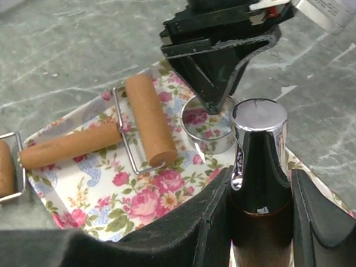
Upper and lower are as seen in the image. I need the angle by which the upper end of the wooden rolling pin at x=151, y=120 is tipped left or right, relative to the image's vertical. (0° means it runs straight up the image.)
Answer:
left by 19°
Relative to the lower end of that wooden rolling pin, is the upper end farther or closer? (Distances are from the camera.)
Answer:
farther
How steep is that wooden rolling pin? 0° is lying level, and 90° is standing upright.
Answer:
2°
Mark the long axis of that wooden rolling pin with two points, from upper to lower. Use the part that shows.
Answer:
x=135, y=74 and x=166, y=165
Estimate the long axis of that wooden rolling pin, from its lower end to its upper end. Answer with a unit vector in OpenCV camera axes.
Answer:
x=-0.29, y=-0.79, z=0.55
